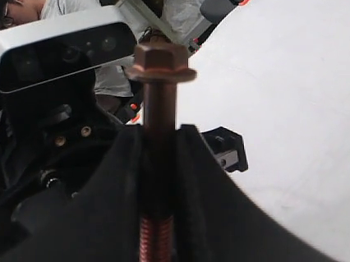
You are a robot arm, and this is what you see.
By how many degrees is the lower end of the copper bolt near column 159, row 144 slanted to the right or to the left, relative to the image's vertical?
To the left by 2 degrees

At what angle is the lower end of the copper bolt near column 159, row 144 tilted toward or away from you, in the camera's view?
Away from me by 16 degrees

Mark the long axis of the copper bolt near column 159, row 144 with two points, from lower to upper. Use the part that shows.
column 155, row 261 and column 162, row 43

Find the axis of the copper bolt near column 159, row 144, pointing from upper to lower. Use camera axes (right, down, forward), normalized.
x=-0.03, y=0.97, z=0.23

